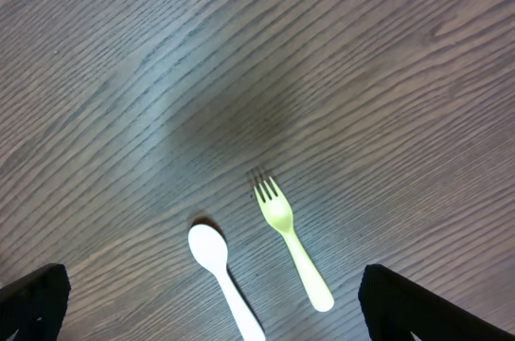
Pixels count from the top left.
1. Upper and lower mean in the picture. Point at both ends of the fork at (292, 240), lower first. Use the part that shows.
(327, 310) and (261, 179)
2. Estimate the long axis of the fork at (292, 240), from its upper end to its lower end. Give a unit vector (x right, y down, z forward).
(0.42, 0.85, 0.30)
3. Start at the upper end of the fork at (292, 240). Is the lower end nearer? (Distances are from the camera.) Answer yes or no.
No
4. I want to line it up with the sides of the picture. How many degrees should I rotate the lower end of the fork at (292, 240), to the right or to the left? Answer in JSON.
{"turn": "left", "degrees": 27}
